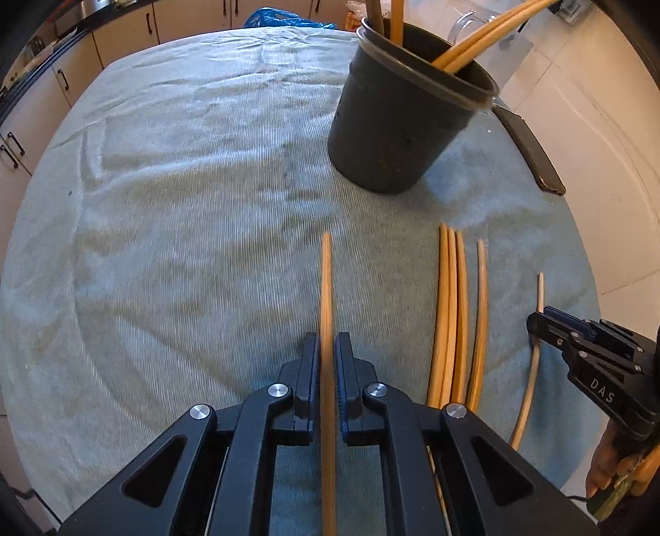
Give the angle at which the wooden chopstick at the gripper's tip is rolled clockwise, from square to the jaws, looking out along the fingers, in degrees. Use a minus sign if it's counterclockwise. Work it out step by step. Ends: upper <326, 233>; lower <329, 535>
Axis, lower to upper (right, down, forward): x=-0.01, y=-0.94, z=0.35
Fingers: x=-0.02, y=-0.24, z=0.97
Result: -1
